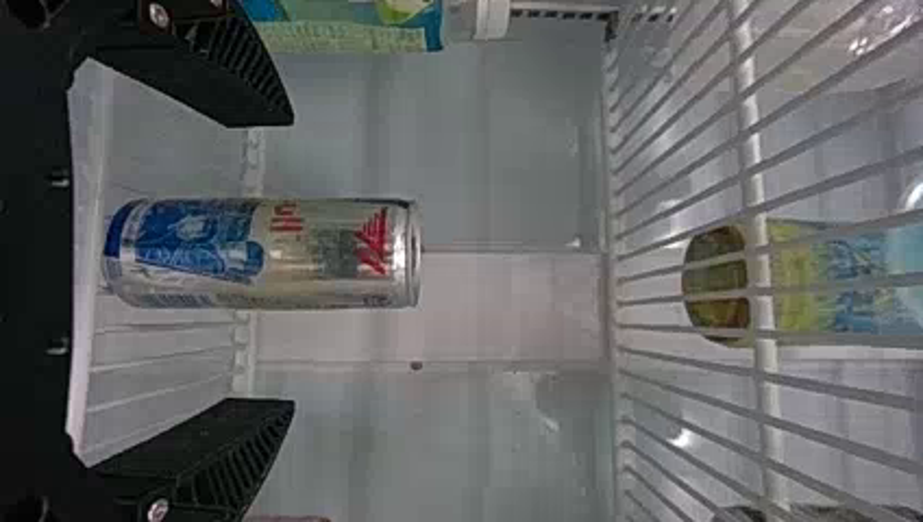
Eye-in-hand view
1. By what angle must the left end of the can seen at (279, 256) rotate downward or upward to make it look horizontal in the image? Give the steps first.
Ends: left (103, 256); right (421, 255)
Result: 0 deg
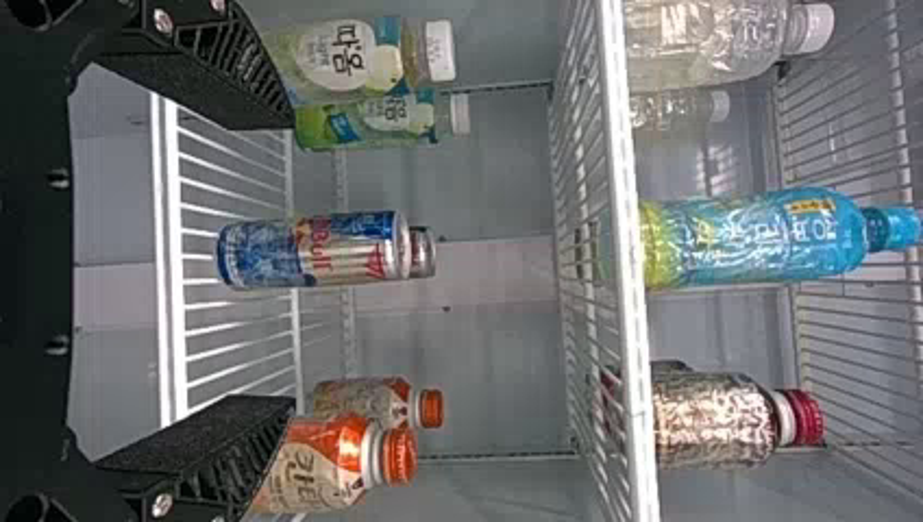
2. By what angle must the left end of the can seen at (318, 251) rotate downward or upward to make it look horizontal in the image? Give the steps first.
Ends: left (216, 261); right (409, 243)
Result: turn it 5 deg upward
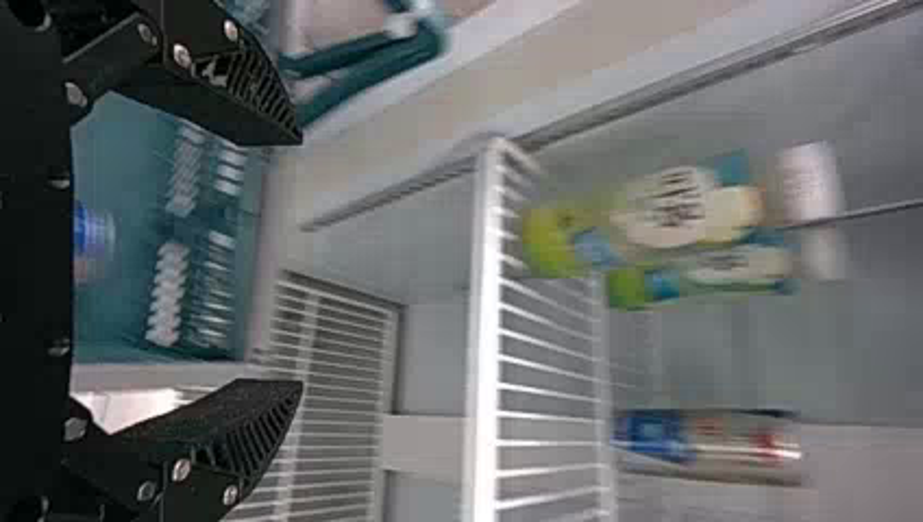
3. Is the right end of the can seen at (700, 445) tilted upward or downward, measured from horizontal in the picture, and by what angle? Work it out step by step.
Ends: right (802, 454); left (612, 437)
Result: 5 deg downward
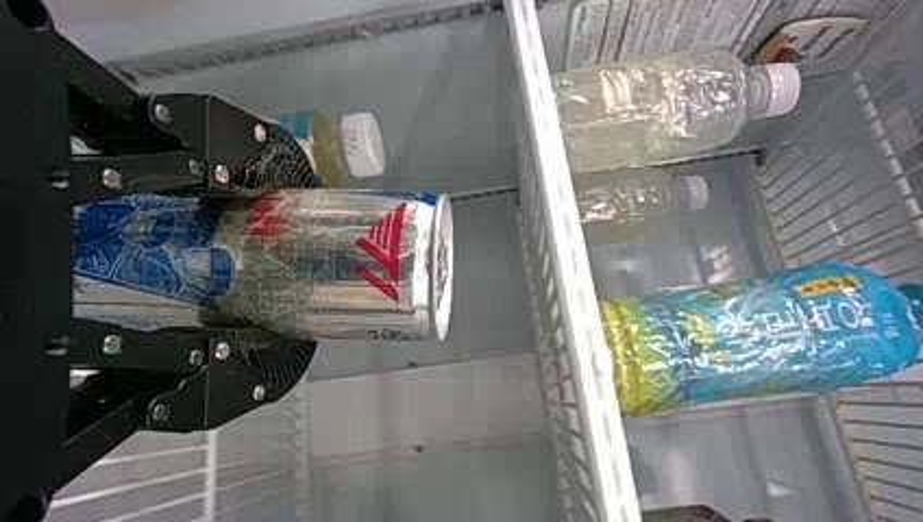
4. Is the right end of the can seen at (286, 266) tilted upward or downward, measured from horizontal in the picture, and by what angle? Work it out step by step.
Ends: right (452, 270); left (73, 259)
Result: 2 deg downward
